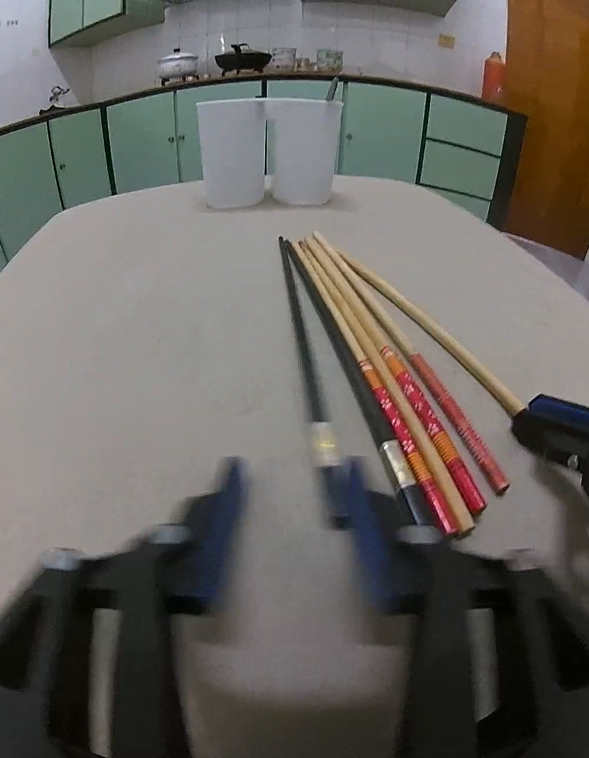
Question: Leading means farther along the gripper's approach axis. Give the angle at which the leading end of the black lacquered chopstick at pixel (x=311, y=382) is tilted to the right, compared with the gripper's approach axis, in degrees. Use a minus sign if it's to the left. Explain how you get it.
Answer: Ends: upper (x=279, y=237); lower (x=341, y=527)
Axis, lower to upper (right, down, forward): x=-0.12, y=-0.70, z=0.70
Fingers: x=-0.01, y=-0.26, z=0.97
Result: -8

